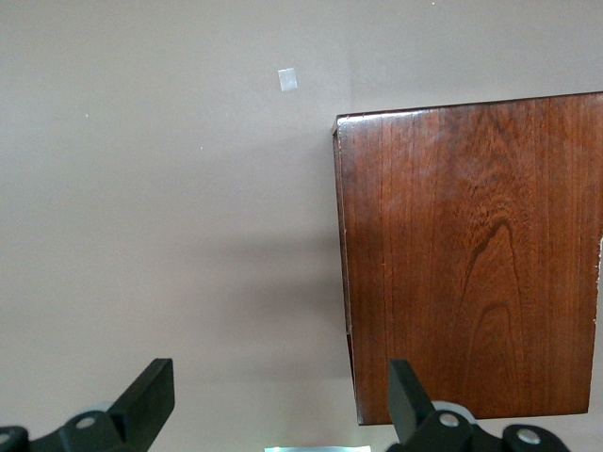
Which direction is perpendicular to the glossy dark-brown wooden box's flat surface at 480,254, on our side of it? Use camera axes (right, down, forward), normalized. [-0.04, 0.20, -0.98]
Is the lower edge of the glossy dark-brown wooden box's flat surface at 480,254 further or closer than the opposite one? Further.
